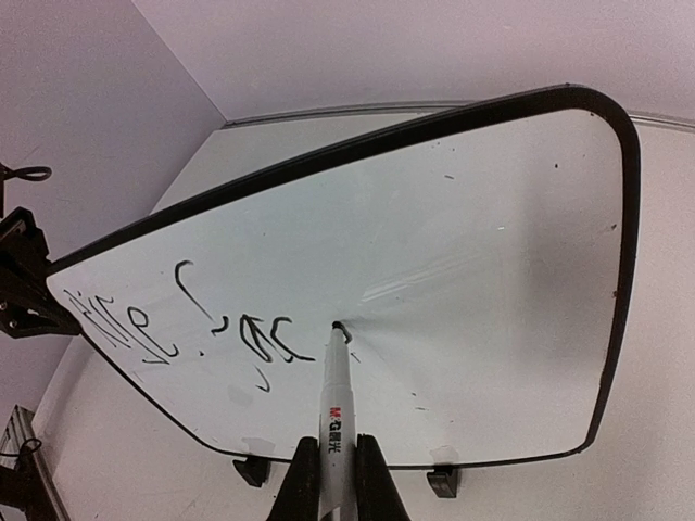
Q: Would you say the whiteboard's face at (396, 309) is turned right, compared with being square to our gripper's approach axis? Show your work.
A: Normal (right, down, forward): [-0.19, 0.61, -0.77]
Fingers: [-0.02, -0.44, 0.90]
Result: no
